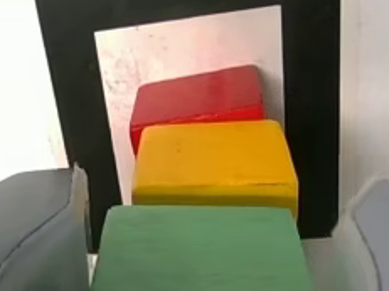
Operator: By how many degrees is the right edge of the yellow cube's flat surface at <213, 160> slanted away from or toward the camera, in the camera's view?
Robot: Toward by 5°
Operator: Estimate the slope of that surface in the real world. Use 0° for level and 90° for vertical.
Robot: 88°
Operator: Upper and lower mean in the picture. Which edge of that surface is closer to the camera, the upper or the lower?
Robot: Lower
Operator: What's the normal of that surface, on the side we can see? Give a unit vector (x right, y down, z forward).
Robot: [-0.05, -0.90, -0.42]
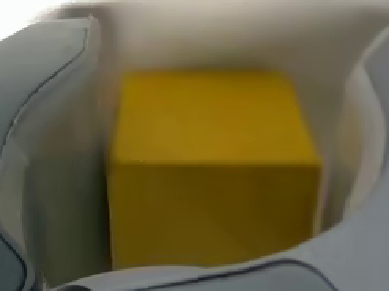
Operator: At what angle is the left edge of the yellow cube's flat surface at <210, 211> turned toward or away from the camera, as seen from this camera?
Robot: Toward by 4°
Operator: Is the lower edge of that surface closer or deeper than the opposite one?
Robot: Deeper
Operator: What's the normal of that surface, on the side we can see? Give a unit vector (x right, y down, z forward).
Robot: [0.04, 0.46, -0.89]
